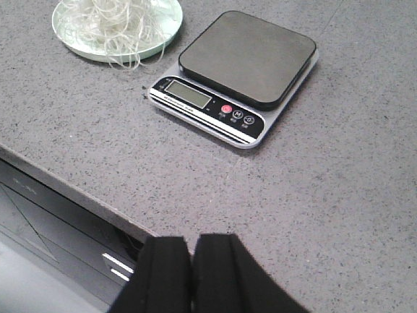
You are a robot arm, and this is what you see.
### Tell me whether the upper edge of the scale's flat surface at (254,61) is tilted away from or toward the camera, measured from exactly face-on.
away from the camera

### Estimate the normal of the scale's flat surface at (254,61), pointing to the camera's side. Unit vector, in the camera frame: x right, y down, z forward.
[0.08, -0.58, -0.81]

